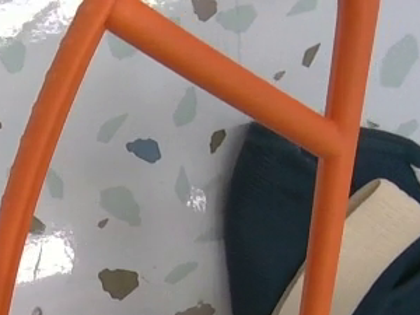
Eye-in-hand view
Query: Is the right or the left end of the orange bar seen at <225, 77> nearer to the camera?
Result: Left
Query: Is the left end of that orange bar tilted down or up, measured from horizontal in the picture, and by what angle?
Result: 33° up
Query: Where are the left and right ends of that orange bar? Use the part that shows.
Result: <113, 6> and <339, 151>
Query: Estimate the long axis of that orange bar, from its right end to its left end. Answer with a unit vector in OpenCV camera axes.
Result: (-0.73, -0.44, -0.52)
